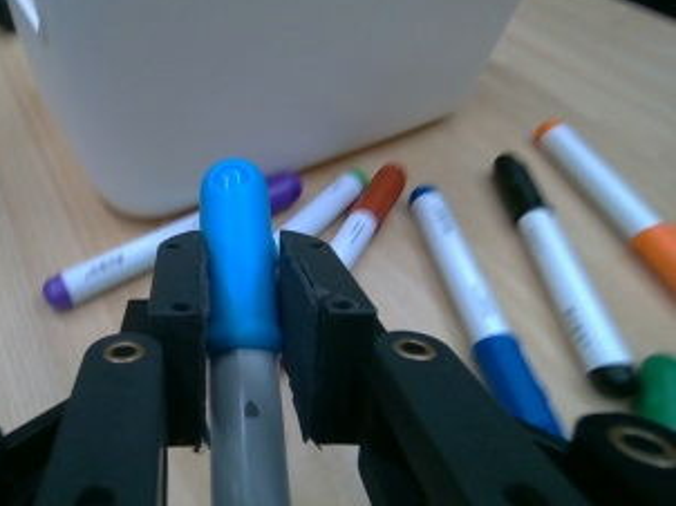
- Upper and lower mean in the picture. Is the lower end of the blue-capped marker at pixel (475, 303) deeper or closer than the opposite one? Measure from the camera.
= Closer.
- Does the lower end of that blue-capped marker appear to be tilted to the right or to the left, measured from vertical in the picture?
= Right.
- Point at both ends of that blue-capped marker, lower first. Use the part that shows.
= (541, 439) and (419, 187)
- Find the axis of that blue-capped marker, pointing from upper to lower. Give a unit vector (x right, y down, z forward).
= (0.20, 0.76, -0.62)
